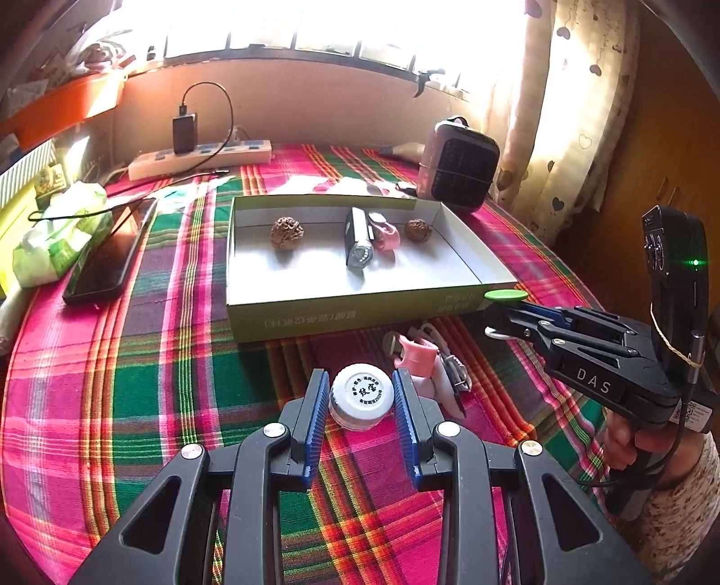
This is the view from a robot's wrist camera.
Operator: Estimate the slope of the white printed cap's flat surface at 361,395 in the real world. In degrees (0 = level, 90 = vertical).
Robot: 5°
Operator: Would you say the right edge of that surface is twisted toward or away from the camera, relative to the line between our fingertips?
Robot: Away
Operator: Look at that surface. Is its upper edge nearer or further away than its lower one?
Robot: Further away
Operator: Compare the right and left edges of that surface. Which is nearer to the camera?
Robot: Left
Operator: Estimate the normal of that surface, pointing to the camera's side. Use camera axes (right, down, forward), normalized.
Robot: (0.16, -0.66, -0.73)
